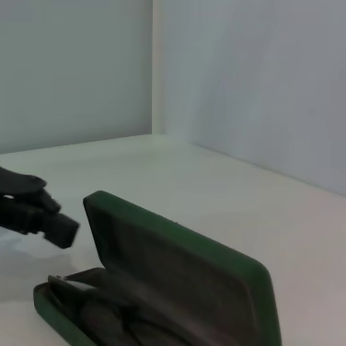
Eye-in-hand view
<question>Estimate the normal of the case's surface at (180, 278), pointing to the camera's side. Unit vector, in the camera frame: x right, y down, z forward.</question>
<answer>x=-0.70, y=0.37, z=-0.61</answer>
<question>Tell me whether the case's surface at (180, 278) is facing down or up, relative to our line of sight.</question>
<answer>down</answer>
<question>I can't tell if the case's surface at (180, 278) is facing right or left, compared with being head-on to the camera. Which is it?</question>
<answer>left</answer>
